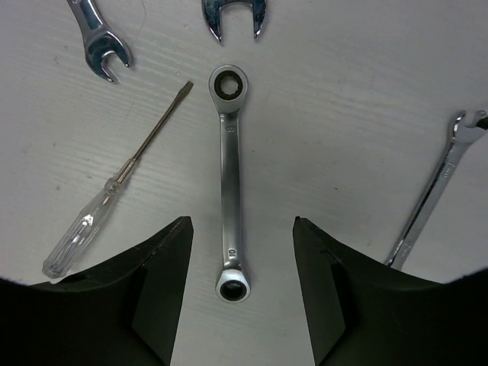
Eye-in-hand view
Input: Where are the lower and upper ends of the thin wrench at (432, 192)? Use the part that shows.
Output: (392, 267) and (477, 108)
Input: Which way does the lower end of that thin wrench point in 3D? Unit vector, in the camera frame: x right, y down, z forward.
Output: (-0.27, 0.90, 0.33)
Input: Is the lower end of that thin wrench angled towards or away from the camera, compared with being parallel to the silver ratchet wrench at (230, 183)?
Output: towards the camera
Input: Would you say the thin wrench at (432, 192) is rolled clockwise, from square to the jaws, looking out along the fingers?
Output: yes
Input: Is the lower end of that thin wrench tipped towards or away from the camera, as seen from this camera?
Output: away from the camera
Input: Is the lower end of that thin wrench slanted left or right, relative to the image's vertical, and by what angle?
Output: left by 28 deg
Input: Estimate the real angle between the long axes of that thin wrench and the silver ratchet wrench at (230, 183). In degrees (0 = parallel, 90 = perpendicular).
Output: 16 deg
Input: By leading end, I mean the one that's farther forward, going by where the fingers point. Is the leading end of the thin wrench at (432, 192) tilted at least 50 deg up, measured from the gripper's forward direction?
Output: yes
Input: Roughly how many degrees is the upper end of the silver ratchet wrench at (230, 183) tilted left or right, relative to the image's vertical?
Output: left by 1 deg
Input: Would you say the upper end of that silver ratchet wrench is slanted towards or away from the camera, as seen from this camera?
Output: towards the camera
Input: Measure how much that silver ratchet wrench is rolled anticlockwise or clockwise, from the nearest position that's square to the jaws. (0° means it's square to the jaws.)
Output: 0 deg
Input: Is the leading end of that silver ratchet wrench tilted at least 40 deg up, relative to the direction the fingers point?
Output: yes
